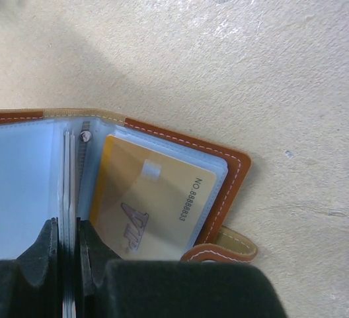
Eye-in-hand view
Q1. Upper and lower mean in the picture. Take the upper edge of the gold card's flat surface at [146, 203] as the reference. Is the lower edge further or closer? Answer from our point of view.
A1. Further

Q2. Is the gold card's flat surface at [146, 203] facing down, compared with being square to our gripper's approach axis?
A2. No

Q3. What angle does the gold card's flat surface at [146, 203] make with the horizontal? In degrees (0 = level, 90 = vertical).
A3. 12°

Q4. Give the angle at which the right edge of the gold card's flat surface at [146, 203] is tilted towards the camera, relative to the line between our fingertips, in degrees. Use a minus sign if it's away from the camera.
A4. 31

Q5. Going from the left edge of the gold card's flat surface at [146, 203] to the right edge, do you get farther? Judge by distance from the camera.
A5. No

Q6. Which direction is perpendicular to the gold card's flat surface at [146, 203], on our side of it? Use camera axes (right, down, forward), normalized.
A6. [-0.22, 0.30, -0.93]

